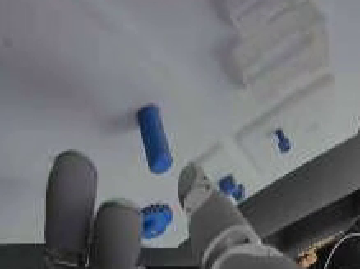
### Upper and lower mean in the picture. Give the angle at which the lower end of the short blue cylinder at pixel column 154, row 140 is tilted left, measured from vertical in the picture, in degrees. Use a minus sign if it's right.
-13

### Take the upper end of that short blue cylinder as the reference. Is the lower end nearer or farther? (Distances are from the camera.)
nearer

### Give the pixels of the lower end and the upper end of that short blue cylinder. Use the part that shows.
column 162, row 172 and column 146, row 106

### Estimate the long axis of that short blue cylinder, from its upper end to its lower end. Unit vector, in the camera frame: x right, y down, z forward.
[0.26, 0.74, -0.62]

